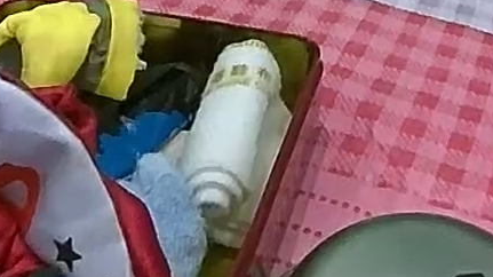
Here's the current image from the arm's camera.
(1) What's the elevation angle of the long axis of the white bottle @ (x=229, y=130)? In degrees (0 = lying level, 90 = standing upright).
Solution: 11°.
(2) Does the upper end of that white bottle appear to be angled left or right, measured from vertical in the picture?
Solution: Right.
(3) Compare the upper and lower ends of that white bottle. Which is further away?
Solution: Upper.
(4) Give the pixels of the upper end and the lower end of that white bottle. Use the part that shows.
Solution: (x=254, y=39) and (x=204, y=220)
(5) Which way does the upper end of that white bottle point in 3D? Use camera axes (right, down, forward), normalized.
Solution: (0.20, -0.78, 0.59)
